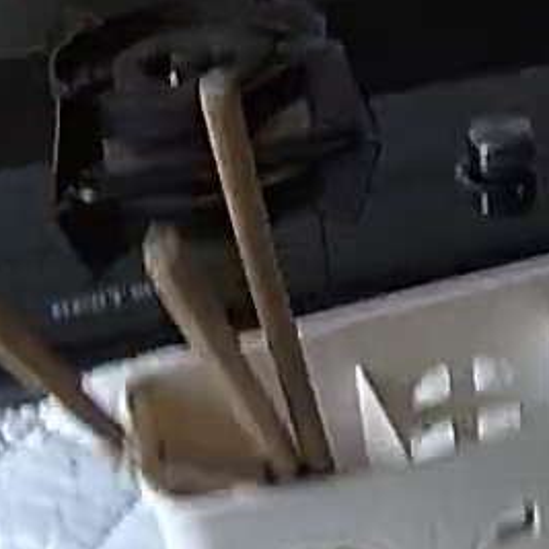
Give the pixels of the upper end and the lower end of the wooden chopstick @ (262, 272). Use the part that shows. (213, 69) and (320, 474)
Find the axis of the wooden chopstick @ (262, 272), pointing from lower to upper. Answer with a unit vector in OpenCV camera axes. (-0.21, -0.79, -0.58)
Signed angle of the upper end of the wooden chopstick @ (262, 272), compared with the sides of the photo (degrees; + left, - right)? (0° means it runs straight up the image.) 15
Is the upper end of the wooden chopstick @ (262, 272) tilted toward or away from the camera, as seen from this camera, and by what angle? Toward the camera by 36°
